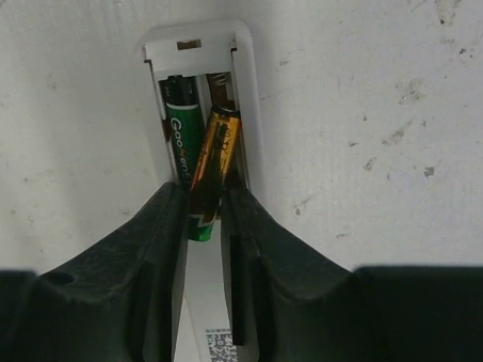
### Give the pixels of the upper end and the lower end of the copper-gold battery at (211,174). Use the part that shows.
(227,109) and (194,240)

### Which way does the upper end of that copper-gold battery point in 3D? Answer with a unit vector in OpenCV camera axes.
x=0.25, y=-0.92, z=-0.30

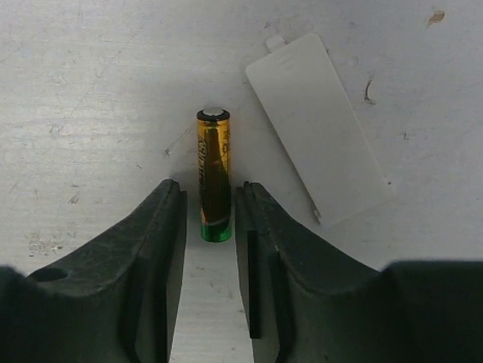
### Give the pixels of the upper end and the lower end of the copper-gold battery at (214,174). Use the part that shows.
(212,107) and (216,241)

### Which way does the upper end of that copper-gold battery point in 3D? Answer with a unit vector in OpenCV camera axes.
x=0.00, y=-0.89, z=-0.45

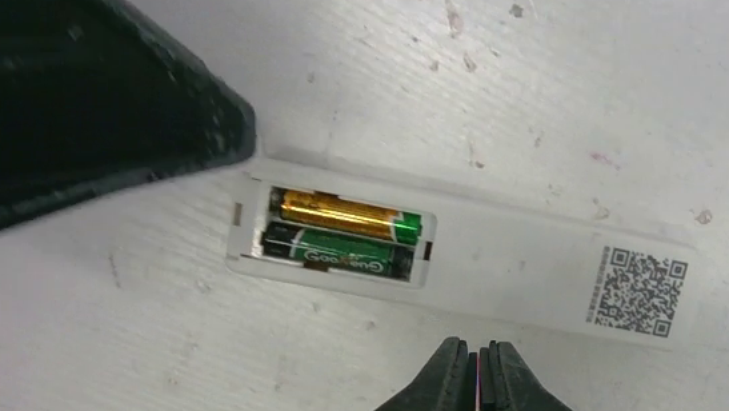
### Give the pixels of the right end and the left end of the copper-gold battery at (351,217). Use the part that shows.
(420,232) and (278,201)

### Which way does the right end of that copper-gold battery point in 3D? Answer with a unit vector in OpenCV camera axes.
x=0.97, y=0.21, z=-0.15

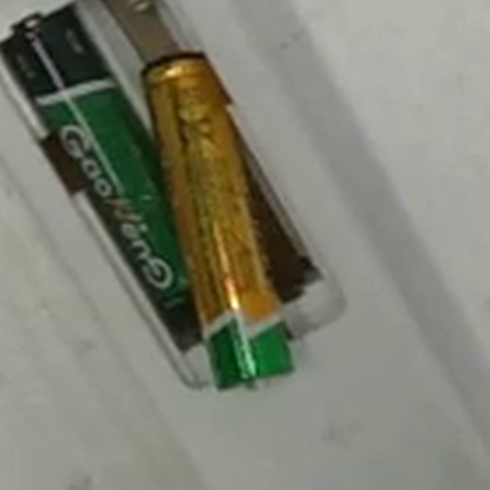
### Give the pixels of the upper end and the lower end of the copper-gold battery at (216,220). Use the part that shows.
(174,54) and (258,382)

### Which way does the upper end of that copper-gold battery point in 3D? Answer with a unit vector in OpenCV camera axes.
x=-0.24, y=-0.96, z=-0.12

